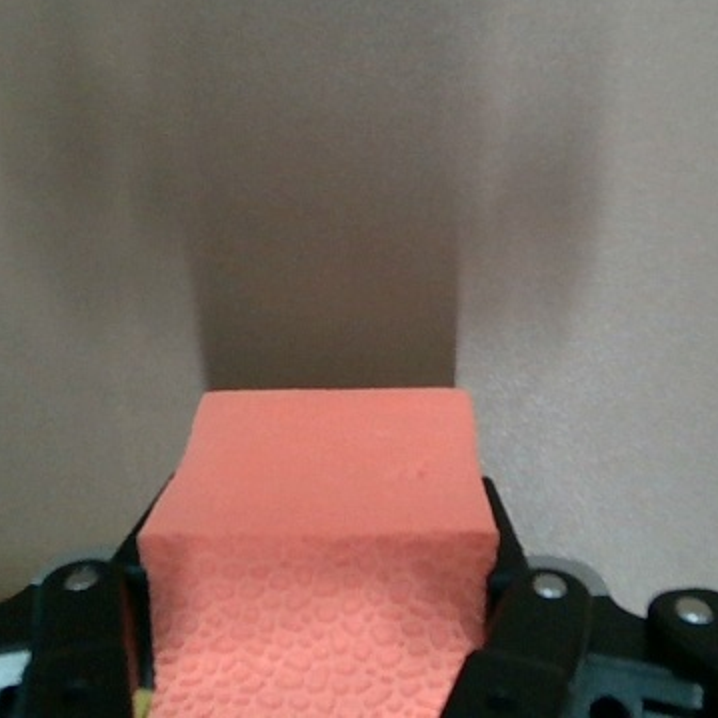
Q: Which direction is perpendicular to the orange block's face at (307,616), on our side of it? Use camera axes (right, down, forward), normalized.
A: [0.03, 0.33, -0.95]
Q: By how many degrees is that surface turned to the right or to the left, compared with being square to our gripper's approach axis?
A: 3 degrees to the right
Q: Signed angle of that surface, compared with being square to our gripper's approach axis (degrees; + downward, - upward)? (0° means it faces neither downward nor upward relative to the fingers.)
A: 6
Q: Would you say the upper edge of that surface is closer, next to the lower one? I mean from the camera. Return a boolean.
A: true
